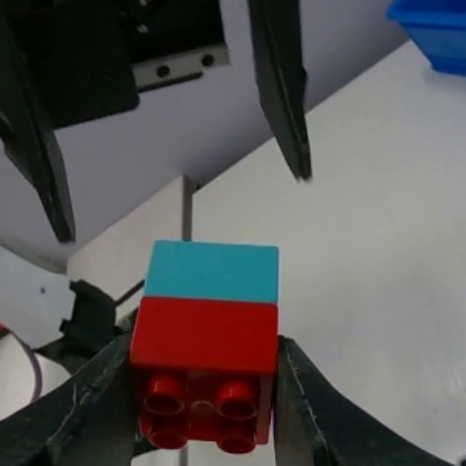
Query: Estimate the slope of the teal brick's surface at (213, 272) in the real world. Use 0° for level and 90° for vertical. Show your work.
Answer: Normal (right, down, forward): (-0.01, -0.68, -0.73)
Up: (-0.67, -0.48, -0.56)
Result: 42 deg.
